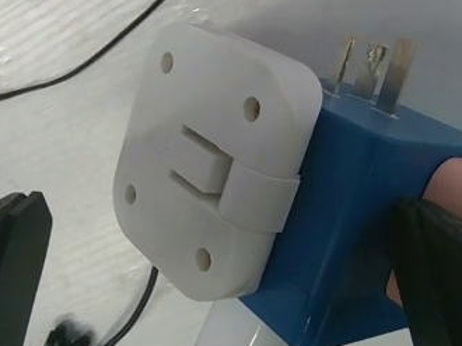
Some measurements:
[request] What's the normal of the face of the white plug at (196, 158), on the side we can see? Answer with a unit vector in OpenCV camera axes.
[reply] x=-0.67, y=0.05, z=-0.74
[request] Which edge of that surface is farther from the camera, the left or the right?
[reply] left
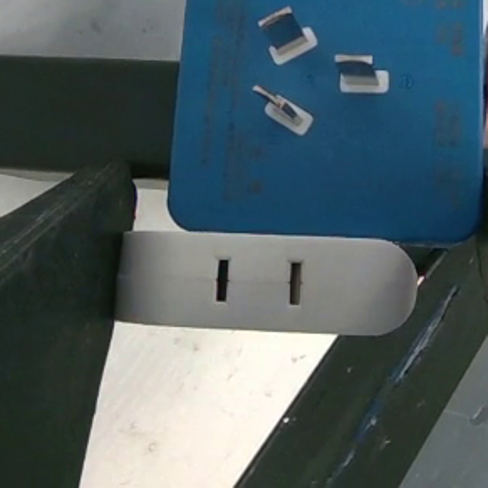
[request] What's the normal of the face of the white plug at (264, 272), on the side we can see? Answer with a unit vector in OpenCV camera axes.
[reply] x=-0.19, y=-0.05, z=-0.98
